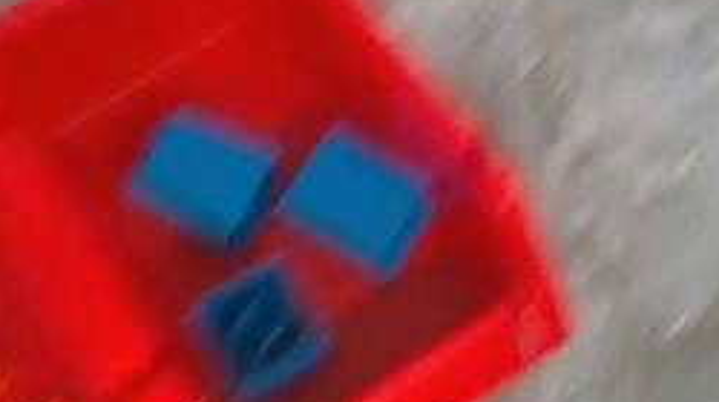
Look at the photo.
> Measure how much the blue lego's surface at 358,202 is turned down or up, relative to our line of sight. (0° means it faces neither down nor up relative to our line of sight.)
14 deg up
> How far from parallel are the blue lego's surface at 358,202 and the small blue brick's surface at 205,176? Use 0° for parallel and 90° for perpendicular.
2 deg
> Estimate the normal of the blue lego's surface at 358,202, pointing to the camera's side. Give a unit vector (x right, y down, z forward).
[-0.03, -0.23, -0.97]
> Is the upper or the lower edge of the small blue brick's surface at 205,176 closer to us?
Lower
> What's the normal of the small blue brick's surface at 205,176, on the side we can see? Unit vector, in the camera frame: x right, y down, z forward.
[-0.03, -0.27, -0.96]
